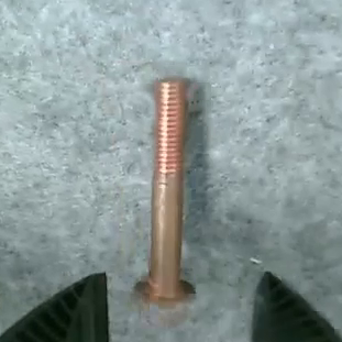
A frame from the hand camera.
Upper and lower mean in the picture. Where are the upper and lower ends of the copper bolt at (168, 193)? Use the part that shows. (172, 79) and (164, 306)
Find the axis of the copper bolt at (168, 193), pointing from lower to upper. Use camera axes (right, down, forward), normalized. [0.03, -0.95, -0.32]
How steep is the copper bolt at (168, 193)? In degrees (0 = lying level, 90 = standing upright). 5°.
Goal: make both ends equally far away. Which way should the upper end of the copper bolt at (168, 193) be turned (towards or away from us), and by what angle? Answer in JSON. {"turn": "away", "degrees": 23}
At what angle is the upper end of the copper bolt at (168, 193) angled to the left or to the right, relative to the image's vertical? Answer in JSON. {"direction": "right", "degrees": 2}
